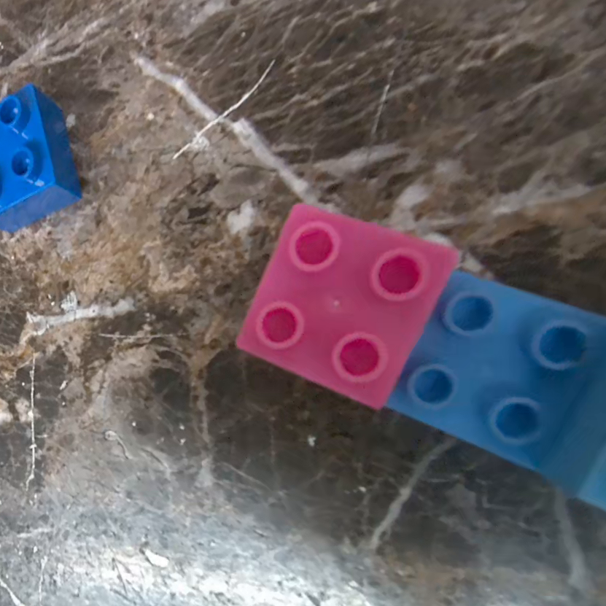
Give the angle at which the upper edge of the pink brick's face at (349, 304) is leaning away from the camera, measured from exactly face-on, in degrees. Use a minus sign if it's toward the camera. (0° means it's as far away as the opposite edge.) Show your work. Normal (right, down, forward): [-0.06, -0.07, -1.00]
Result: 4
